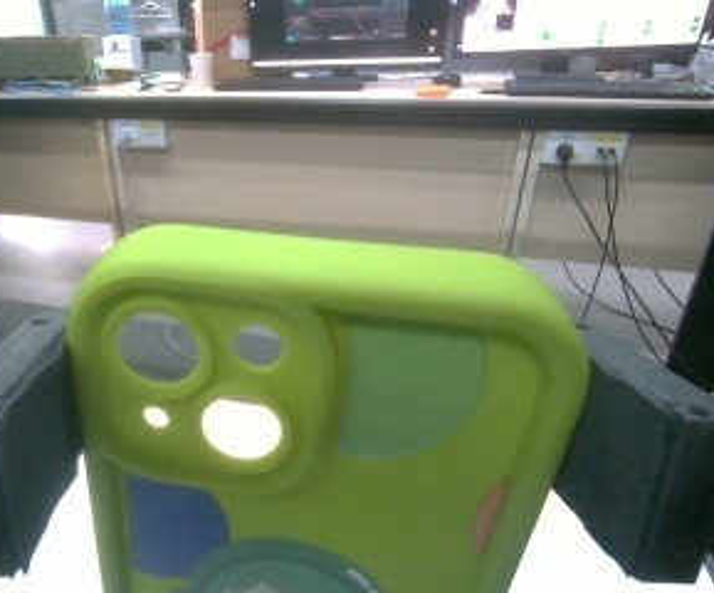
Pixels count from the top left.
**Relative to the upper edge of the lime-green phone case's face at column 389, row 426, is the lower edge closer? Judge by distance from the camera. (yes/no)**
No.

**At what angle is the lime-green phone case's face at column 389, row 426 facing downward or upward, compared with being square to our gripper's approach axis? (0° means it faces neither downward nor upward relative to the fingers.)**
2° down.

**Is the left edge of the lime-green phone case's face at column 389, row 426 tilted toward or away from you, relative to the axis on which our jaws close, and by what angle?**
6° away.

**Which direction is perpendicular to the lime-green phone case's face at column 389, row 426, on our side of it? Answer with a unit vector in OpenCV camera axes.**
x=0.08, y=0.33, z=-0.94

